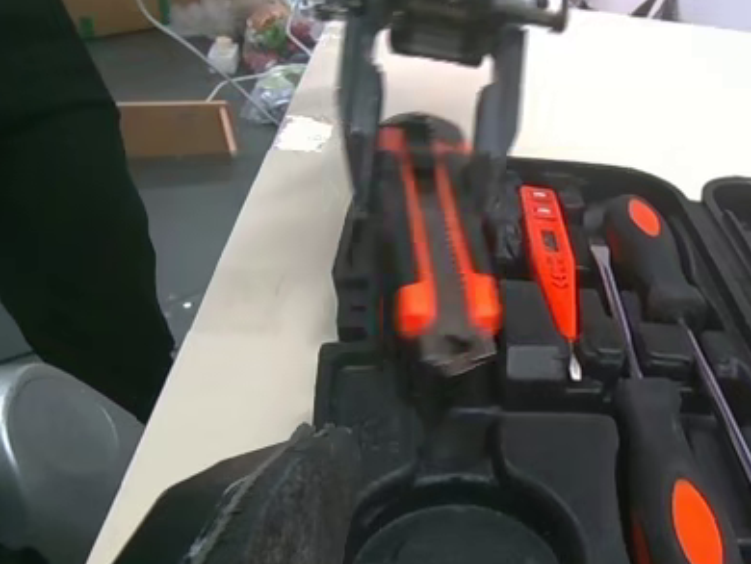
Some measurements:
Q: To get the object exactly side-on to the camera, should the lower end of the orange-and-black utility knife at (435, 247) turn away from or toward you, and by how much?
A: Turn it away from me by 54°.
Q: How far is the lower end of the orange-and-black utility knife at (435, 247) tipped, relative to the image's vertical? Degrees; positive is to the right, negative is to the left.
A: 12
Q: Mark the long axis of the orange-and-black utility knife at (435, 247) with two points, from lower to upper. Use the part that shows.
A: (461, 373) and (407, 114)
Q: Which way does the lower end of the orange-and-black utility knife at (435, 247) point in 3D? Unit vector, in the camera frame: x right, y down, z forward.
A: x=0.07, y=0.64, z=-0.77
